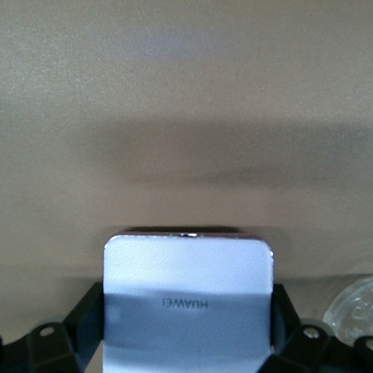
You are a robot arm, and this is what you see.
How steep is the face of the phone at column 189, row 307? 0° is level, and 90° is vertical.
17°
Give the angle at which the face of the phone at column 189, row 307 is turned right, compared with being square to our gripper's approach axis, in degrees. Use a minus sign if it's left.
-3
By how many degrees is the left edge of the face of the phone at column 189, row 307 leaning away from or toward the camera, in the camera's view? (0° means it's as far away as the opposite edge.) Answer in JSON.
{"direction": "away", "degrees": 7}
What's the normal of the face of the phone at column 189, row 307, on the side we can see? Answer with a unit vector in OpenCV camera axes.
(-0.13, -0.03, -0.99)
